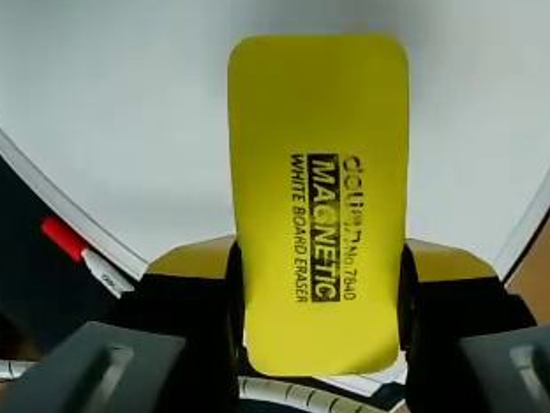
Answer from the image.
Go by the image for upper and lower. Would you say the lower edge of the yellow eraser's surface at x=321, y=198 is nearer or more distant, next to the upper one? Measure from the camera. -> More distant.
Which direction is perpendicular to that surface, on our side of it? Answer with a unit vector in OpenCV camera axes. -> [-0.08, 0.21, -0.98]
